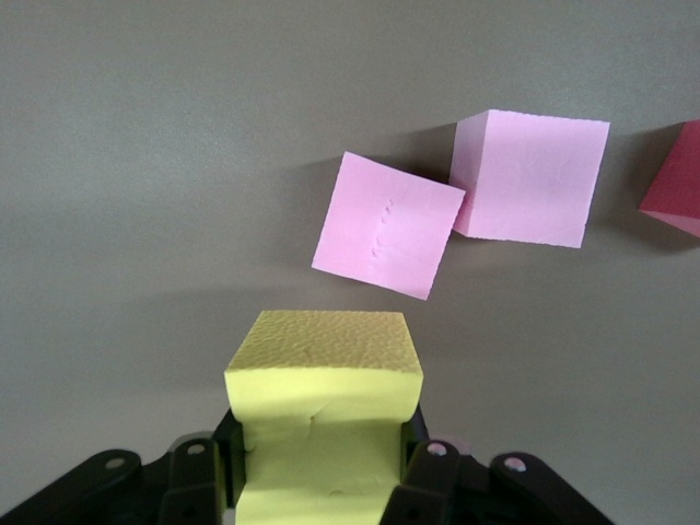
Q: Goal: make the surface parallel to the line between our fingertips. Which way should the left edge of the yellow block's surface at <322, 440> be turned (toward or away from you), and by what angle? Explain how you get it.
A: Normal (right, down, forward): x=0.02, y=0.18, z=-0.98
Line between the fingertips: x=1.00, y=-0.02, z=-0.01
Result: turn it away from me by 1°
